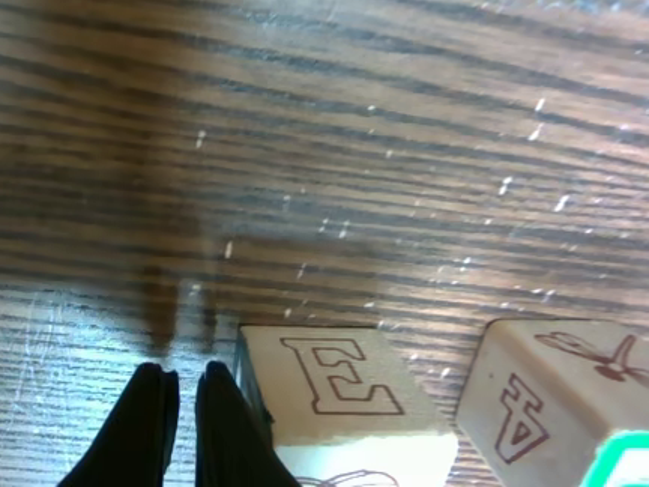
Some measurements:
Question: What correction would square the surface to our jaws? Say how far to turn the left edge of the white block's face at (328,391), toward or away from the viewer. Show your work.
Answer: Normal (right, down, forward): x=0.16, y=-0.89, z=-0.42
Line between the fingertips: x=0.95, y=0.00, z=0.30
Result: turn it away from the viewer by 2 degrees

